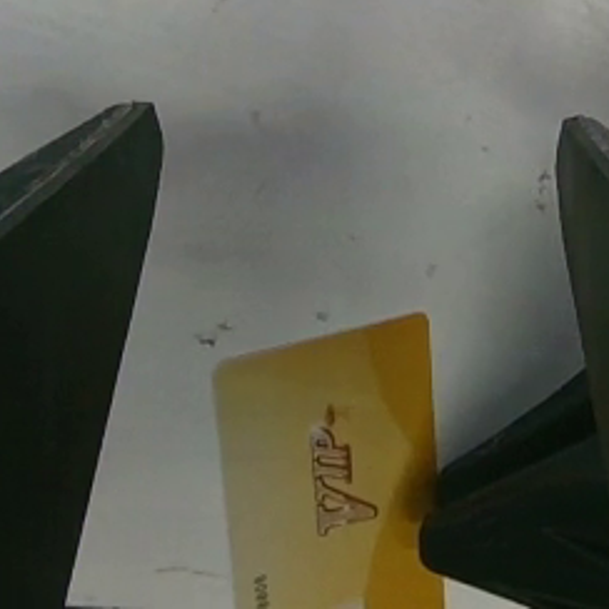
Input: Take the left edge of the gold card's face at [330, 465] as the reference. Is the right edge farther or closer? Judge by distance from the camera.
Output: Farther
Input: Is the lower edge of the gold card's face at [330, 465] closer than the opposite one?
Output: No
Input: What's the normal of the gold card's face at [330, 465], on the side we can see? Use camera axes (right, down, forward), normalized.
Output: [0.33, 0.37, -0.87]
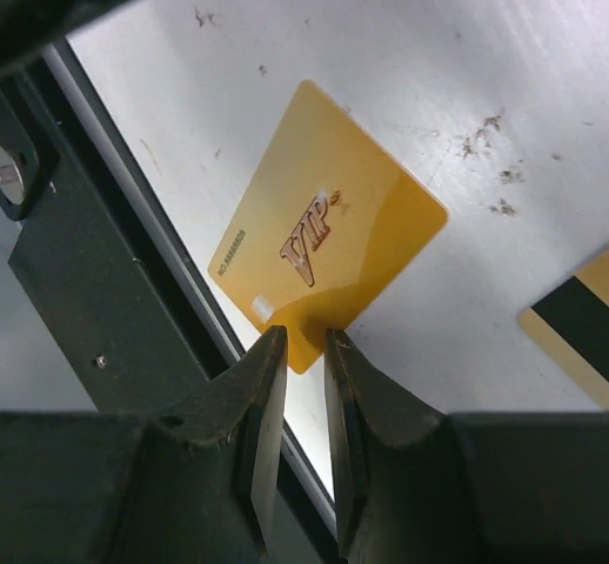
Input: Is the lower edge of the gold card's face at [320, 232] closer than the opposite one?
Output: No
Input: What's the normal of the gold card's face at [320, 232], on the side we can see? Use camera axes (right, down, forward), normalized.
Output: [-0.60, 0.37, -0.71]
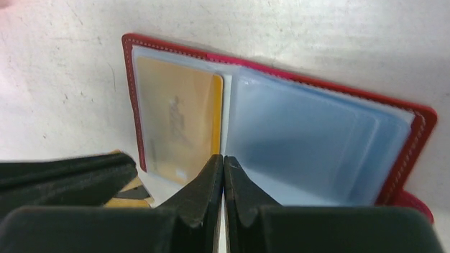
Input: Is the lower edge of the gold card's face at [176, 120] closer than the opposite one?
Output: No
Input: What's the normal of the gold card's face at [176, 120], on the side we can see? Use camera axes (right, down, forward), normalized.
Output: [-0.48, 0.44, -0.76]
